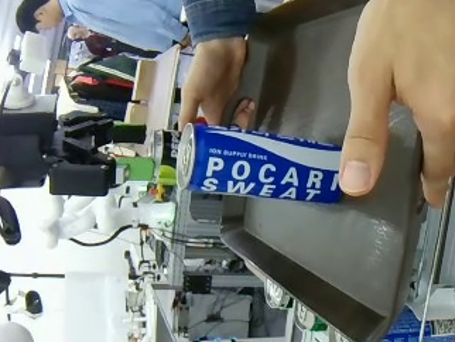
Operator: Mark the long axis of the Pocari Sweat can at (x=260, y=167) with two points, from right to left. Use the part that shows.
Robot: (x=343, y=179) and (x=177, y=156)
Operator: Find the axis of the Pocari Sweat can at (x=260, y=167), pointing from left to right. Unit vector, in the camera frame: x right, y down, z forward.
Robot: [0.93, 0.12, 0.35]
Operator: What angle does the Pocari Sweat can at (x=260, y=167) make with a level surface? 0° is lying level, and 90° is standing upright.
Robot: 87 deg
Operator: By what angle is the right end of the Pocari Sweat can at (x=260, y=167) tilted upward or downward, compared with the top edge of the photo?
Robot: 8 deg downward
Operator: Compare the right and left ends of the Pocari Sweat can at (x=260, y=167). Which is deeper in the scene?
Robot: the right end
